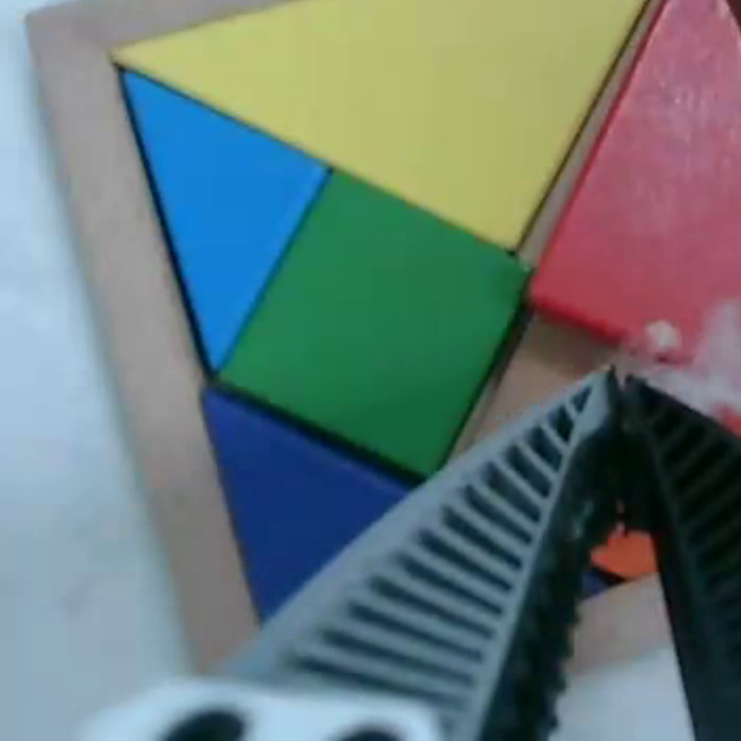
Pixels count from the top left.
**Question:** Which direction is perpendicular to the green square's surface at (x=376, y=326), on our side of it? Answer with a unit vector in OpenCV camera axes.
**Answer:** [-0.19, -0.02, -0.98]

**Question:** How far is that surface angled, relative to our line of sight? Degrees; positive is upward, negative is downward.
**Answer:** 4

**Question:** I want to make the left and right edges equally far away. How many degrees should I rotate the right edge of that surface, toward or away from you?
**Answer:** turn it away from me by 11°

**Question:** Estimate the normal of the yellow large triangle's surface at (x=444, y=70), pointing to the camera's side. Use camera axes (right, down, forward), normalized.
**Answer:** [-0.19, -0.01, -0.98]

